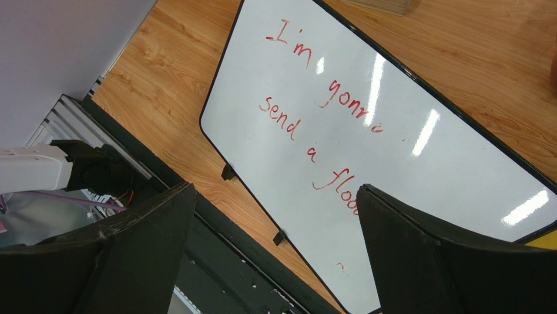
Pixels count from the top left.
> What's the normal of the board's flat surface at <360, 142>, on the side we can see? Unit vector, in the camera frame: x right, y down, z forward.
[-0.64, 0.25, -0.72]
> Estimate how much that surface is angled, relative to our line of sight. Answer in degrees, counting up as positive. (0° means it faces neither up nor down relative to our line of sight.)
-13
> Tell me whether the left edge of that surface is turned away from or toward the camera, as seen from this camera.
away
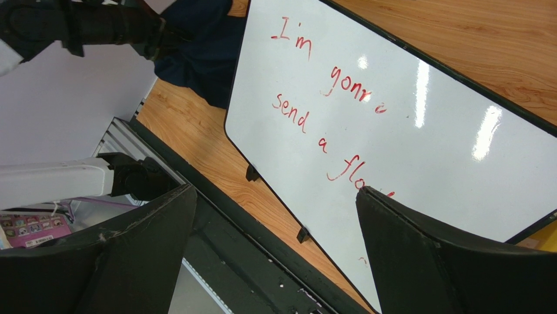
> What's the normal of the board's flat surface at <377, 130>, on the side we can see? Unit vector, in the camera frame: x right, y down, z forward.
[-0.75, 0.26, -0.61]
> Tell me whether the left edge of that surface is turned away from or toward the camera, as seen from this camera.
away
